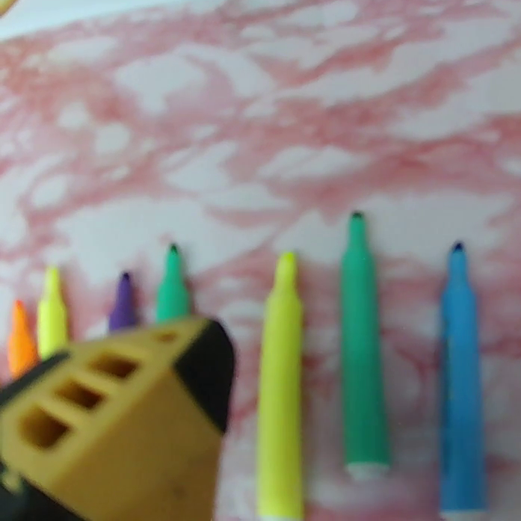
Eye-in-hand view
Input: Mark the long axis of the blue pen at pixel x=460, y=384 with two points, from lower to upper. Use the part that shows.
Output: x=463, y=518 and x=457, y=243
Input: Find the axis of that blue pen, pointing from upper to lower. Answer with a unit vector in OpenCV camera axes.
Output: x=-0.24, y=0.82, z=-0.52
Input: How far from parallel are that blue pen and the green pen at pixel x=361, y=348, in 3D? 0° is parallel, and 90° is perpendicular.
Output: 7 degrees
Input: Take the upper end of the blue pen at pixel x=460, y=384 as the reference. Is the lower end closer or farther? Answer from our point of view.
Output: closer
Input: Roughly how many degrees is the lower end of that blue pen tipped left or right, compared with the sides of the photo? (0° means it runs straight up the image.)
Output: right by 1 degree
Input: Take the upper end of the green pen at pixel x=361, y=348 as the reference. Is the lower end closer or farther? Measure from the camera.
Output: closer
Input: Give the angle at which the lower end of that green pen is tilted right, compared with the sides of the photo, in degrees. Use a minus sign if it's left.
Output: 3
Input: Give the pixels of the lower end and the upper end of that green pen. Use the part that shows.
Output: x=371, y=478 and x=357, y=212
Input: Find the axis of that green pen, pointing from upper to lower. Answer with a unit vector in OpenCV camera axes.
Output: x=-0.12, y=0.82, z=-0.56
